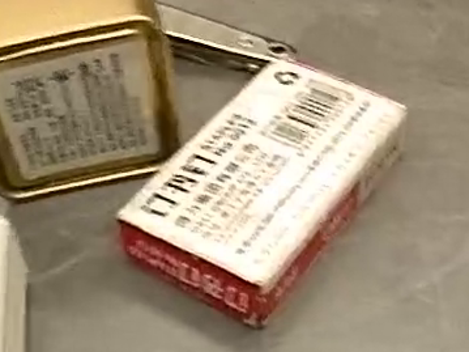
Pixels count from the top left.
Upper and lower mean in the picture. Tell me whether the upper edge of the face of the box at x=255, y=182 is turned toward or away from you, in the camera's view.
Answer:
Away
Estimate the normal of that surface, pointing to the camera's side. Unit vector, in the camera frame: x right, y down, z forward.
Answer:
(-0.04, -0.71, -0.70)
